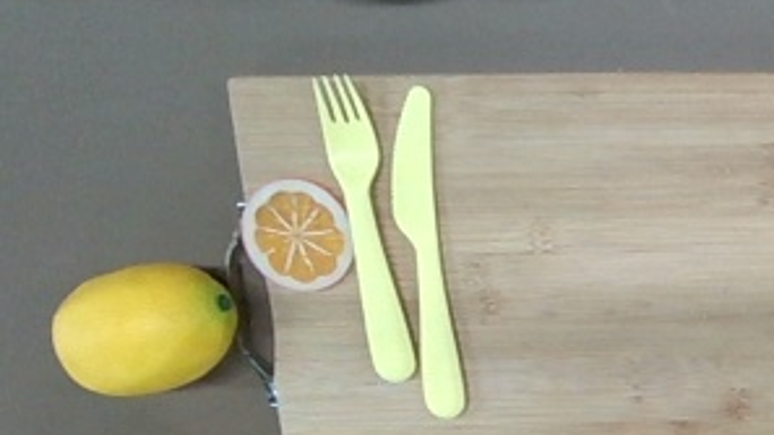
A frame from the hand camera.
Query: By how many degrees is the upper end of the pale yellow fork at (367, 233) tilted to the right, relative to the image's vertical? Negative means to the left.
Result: -11
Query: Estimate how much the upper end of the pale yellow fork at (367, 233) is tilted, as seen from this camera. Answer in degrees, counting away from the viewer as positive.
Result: -6
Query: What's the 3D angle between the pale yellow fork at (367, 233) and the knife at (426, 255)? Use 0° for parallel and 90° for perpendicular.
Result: 2°
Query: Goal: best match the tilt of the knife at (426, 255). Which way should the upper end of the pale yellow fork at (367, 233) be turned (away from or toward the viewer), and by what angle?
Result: turn it 1° toward the viewer
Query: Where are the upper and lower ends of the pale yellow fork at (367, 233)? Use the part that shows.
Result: (337, 77) and (396, 382)
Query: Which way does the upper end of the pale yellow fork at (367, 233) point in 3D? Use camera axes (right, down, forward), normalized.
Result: (-0.15, -0.98, -0.09)
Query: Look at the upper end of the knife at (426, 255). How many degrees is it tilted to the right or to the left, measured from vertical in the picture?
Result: 8° left
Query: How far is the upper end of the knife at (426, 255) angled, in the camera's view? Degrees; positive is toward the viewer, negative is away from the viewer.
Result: 9
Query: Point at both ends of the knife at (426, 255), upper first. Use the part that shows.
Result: (403, 87) and (448, 418)
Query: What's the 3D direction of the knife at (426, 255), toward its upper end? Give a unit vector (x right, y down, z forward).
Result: (-0.11, -0.99, -0.11)
